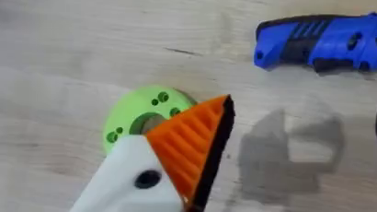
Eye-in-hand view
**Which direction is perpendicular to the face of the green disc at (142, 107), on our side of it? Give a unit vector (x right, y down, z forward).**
x=-0.36, y=-0.16, z=-0.92

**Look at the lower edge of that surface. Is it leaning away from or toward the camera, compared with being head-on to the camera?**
Toward

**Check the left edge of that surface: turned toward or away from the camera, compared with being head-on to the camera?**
Away

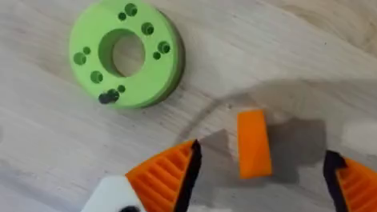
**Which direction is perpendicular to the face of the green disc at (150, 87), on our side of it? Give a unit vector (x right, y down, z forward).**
x=-0.24, y=0.00, z=-0.97

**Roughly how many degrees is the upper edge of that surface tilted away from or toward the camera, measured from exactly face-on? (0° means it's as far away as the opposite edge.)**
3 degrees away

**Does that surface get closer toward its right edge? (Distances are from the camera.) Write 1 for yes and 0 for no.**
1

